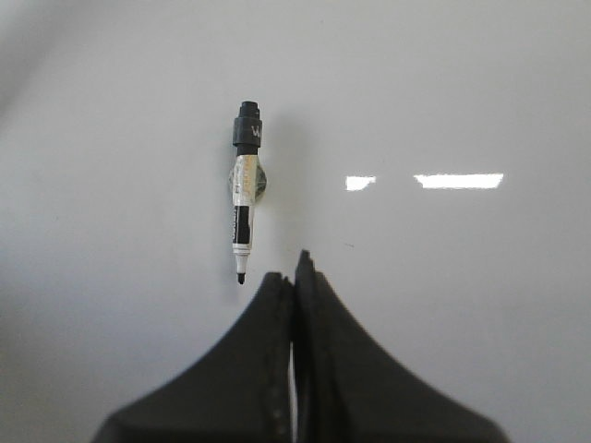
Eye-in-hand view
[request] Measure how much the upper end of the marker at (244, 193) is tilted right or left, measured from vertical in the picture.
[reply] Right by 3°
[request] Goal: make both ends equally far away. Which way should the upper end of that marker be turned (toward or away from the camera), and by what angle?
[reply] Turn it toward the camera by 4°
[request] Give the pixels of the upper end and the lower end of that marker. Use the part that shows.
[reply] (248, 101) and (240, 283)
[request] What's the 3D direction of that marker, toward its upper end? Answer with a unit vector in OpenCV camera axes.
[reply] [0.04, -1.00, 0.01]
